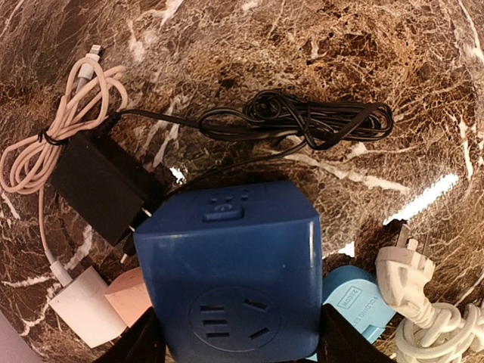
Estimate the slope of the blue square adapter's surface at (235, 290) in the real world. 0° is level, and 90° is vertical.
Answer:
3 deg
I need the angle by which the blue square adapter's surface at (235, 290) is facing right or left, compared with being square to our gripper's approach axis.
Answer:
1 deg left
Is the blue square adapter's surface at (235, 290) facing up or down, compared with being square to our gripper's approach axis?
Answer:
Up
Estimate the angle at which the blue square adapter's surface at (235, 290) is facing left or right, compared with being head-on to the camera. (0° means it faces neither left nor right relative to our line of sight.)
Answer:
3 deg left
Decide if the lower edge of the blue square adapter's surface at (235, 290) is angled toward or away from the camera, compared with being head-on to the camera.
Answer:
Away
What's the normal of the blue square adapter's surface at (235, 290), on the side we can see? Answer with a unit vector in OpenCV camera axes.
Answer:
x=-0.01, y=0.14, z=-0.99
